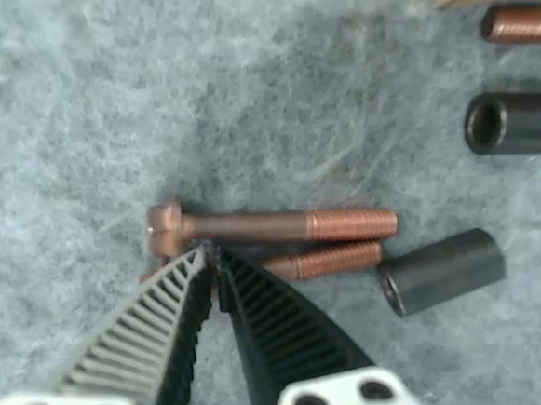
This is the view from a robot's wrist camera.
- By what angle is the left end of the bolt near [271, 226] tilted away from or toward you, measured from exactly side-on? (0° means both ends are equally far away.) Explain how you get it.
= Ends: left [148, 230]; right [398, 223]
Axis, right to left (right, down, forward): [-0.99, 0.02, -0.14]
Result: 9° toward
